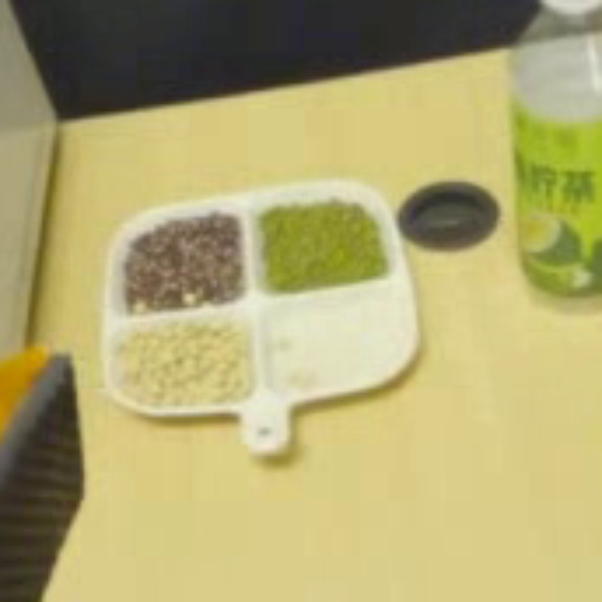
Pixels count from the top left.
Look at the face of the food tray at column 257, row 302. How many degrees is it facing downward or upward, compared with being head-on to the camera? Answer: 39° upward
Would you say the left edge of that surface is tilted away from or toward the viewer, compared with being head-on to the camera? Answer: Away from the viewer
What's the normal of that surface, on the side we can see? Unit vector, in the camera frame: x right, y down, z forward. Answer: [-0.18, -0.61, -0.77]
